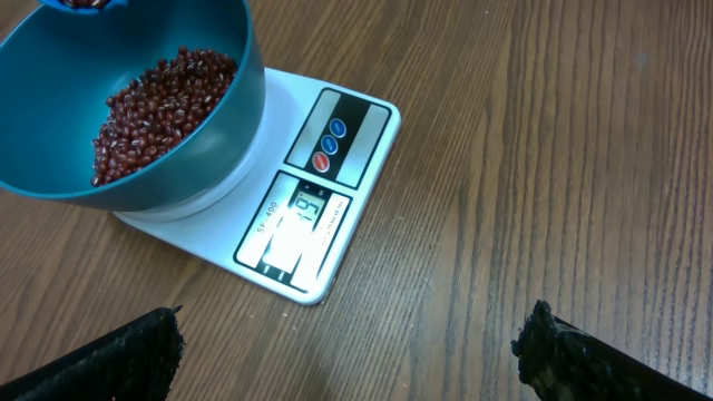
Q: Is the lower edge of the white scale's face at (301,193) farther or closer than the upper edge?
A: Closer
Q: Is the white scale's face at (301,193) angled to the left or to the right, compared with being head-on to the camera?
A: To the left
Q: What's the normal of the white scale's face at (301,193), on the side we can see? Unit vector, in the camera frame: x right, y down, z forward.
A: (-0.10, -0.35, -0.93)
